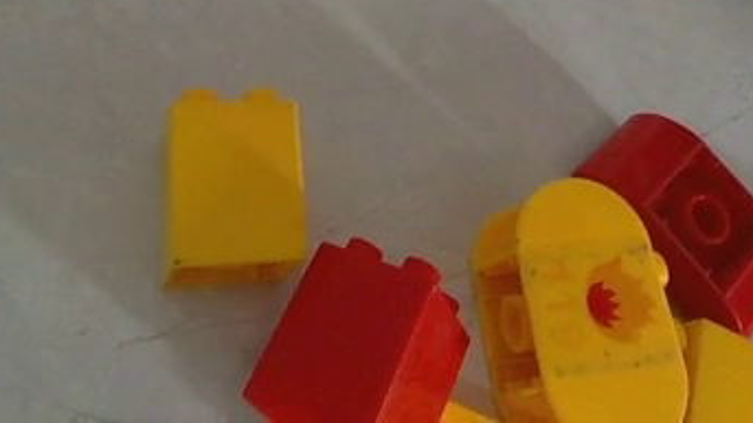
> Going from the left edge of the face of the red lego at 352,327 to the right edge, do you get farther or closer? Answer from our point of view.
closer
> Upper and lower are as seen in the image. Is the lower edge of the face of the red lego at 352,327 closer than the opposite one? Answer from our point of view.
yes
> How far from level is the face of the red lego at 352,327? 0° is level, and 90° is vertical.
33 degrees
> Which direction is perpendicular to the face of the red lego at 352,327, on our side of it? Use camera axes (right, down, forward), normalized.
x=-0.23, y=-0.47, z=-0.85
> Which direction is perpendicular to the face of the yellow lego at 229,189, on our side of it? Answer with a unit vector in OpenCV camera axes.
x=0.27, y=-0.22, z=-0.94
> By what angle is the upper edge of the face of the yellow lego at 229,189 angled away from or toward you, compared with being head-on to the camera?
14 degrees away from me
